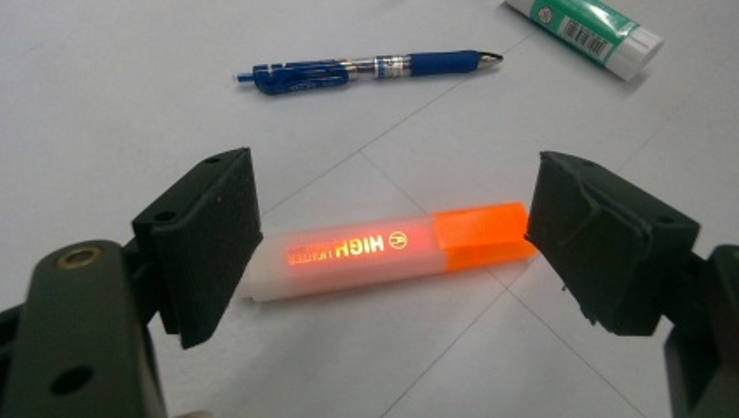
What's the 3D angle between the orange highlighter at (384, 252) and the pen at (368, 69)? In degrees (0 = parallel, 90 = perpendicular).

1°

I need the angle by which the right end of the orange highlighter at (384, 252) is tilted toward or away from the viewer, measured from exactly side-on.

7° away

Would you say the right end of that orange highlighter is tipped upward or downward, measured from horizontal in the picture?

Up

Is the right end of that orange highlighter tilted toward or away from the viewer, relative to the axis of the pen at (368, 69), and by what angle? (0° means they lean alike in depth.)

1° toward

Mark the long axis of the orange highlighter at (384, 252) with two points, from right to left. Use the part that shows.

(530, 228) and (241, 274)

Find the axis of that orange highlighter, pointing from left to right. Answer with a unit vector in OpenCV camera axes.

x=0.99, y=-0.15, z=0.08

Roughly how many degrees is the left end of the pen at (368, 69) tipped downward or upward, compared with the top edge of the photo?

5° down

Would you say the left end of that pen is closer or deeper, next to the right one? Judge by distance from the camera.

Closer

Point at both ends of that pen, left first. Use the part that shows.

(236, 82) and (502, 57)

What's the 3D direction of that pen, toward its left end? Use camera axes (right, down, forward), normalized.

x=-0.99, y=0.13, z=-0.09

